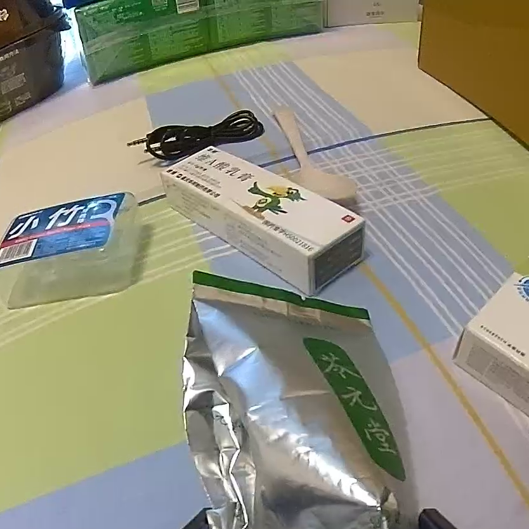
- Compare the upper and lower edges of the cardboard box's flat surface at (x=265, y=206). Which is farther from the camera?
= upper
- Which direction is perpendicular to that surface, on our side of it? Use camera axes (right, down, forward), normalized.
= [-0.11, -0.73, -0.68]
